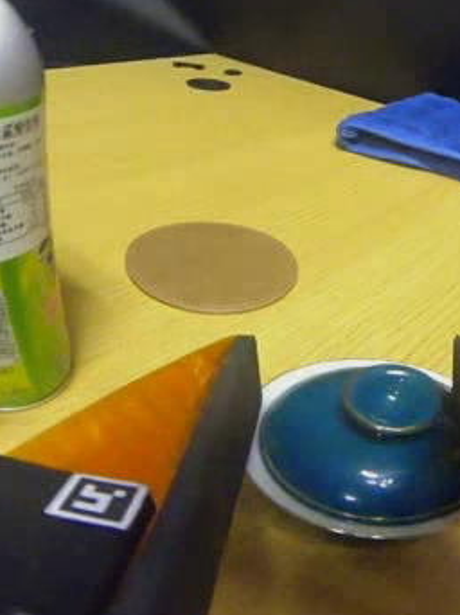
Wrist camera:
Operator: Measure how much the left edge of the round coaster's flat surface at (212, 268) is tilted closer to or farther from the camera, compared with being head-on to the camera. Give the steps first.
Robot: Normal (right, down, forward): x=0.08, y=-0.79, z=-0.61
Result: 8 degrees closer
